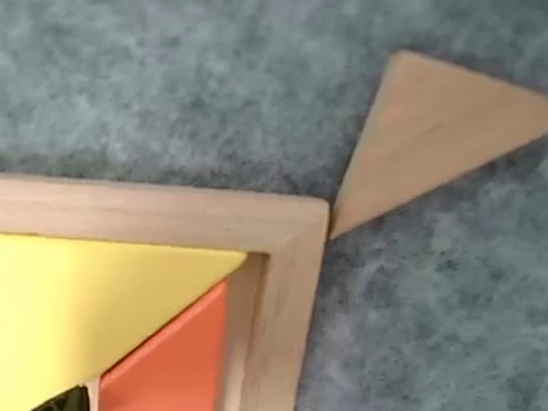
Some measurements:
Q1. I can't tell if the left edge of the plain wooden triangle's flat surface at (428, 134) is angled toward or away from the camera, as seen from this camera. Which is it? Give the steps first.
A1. Normal (right, down, forward): (0.18, 0.17, -0.97)
Result: toward

